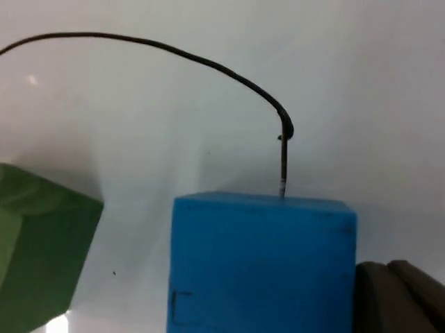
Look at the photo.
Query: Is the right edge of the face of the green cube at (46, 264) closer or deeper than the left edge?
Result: Deeper
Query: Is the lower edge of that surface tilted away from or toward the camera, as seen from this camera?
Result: Away
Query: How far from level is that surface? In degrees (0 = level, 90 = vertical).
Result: 88 deg
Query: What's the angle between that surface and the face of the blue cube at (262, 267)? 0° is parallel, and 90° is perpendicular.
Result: 89 deg
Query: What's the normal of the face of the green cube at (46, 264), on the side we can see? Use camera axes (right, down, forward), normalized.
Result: [0.93, 0.29, -0.21]
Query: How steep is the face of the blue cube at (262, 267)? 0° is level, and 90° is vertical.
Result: 1 deg
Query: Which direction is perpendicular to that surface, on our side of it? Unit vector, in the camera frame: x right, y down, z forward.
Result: [-0.18, -0.05, -0.98]
